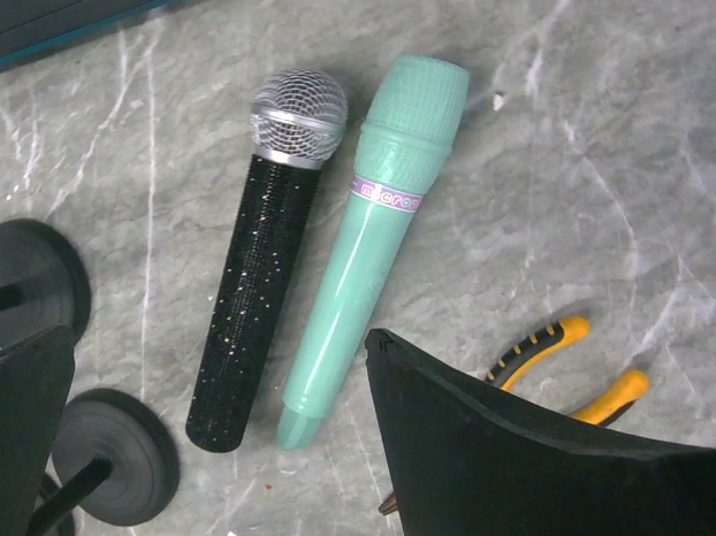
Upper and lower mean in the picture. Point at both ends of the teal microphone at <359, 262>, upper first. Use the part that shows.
<432, 57> and <291, 451>
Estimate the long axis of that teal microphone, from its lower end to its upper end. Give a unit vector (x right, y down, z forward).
(0.31, -0.90, -0.32)
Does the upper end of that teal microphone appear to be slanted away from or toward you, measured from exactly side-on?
Toward.
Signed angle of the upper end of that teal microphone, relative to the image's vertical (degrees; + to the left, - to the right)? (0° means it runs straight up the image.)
-20
